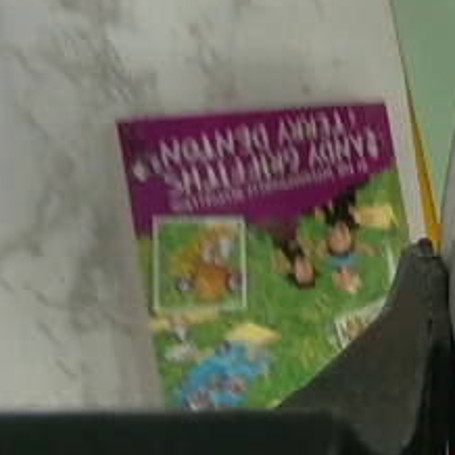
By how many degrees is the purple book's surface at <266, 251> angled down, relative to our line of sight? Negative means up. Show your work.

Normal (right, down, forward): (0.35, -0.09, -0.93)
Result: -4

